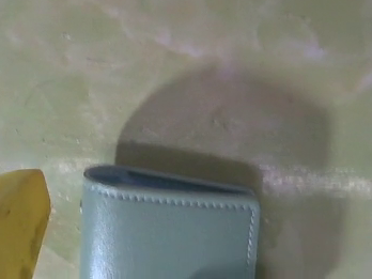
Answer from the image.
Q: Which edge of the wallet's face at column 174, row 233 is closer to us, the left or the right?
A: Right
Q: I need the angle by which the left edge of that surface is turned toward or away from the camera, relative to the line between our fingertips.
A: Away by 2°
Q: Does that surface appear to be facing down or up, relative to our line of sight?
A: Down
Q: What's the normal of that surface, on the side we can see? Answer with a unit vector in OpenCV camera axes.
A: x=-0.10, y=0.30, z=-0.95
